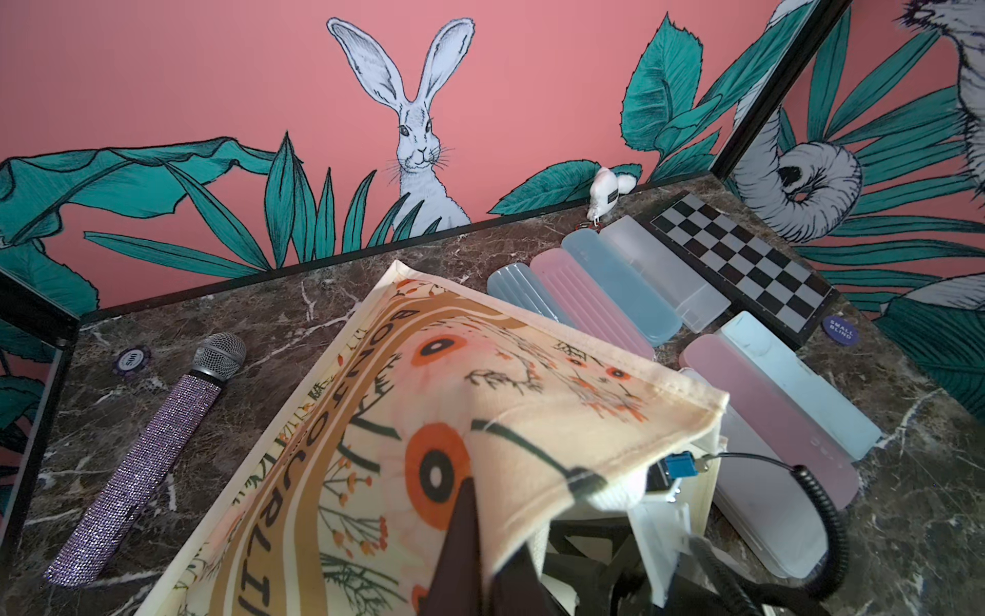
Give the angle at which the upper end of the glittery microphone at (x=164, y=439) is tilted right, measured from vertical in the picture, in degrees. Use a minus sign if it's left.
34

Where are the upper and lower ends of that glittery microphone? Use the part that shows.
(x=234, y=335) and (x=63, y=586)

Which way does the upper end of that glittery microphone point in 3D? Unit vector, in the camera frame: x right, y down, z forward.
[0.24, -0.83, 0.50]

